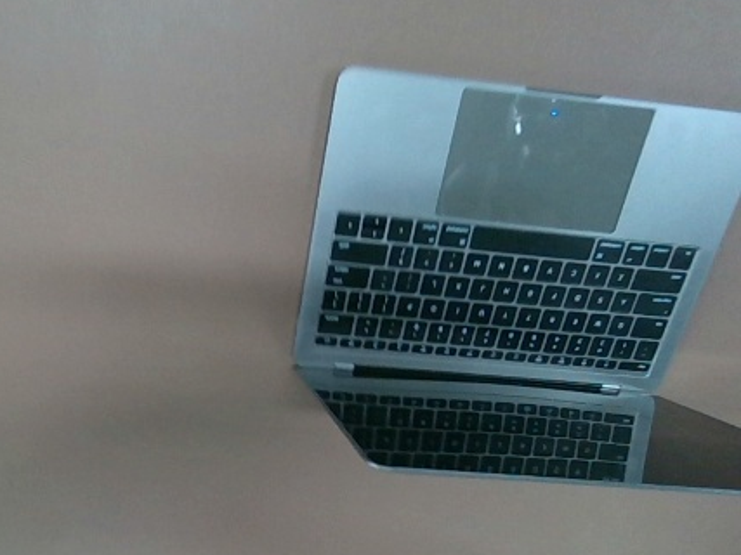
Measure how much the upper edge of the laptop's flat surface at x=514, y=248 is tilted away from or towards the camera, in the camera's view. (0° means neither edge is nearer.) 15 degrees towards the camera.
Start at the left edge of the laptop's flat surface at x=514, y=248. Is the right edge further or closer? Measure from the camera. Further.
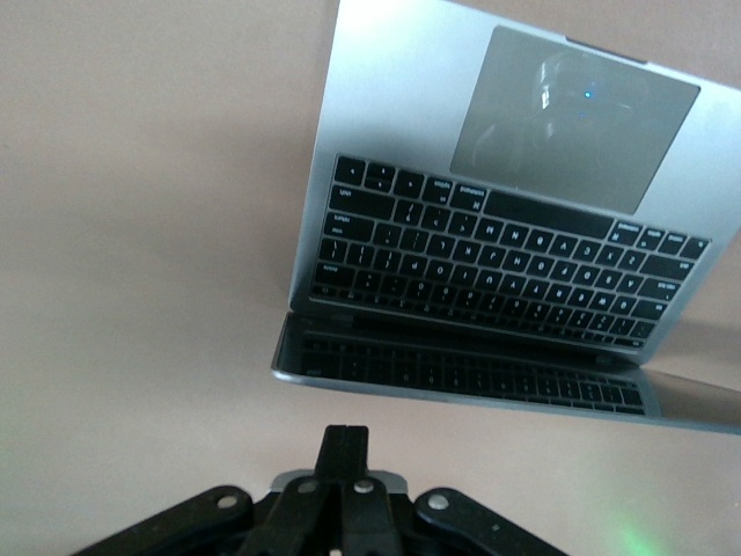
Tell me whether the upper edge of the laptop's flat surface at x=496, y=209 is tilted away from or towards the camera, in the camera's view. Towards the camera.
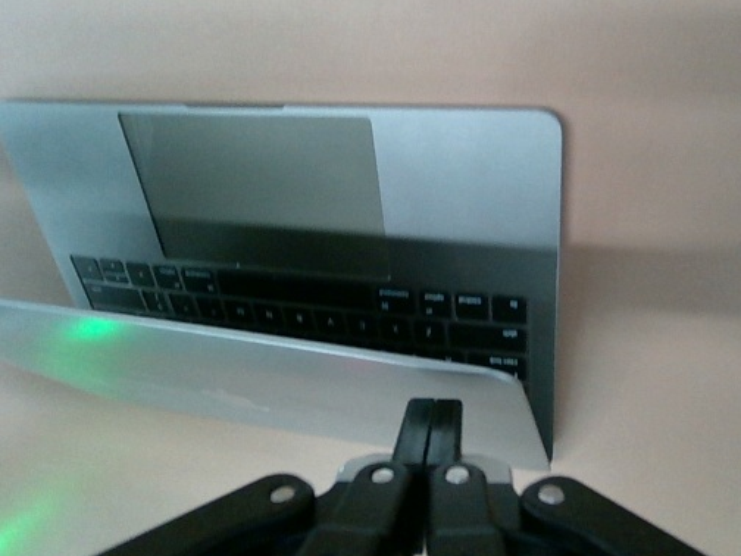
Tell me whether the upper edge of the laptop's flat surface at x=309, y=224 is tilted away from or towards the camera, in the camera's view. Towards the camera.
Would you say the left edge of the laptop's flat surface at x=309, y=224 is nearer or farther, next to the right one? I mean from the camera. Farther.
